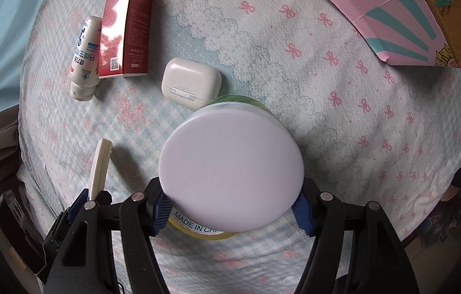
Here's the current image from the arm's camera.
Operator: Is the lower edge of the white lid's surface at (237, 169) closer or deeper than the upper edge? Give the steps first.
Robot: Normal (right, down, forward): x=-0.06, y=0.38, z=-0.92
Result: Deeper.
